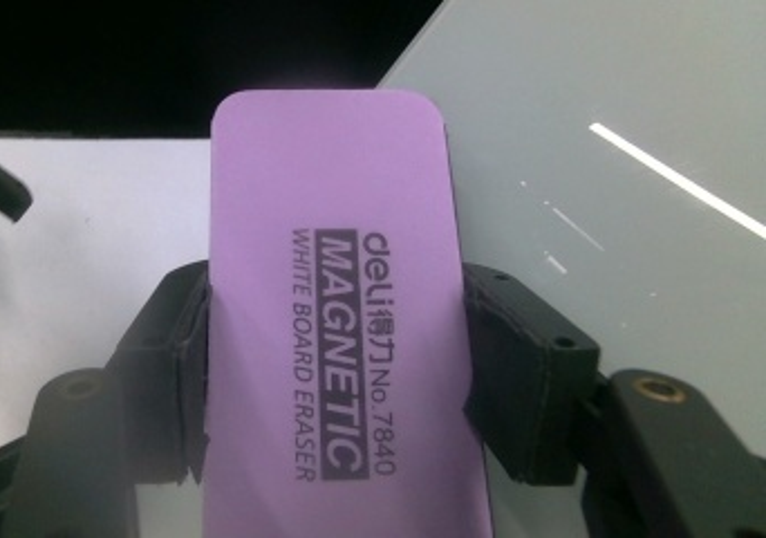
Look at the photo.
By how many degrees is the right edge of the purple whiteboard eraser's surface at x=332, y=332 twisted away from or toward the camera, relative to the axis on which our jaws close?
1° toward the camera.
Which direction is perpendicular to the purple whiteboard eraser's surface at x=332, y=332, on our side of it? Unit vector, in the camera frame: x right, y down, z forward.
(0.18, -0.22, -0.96)
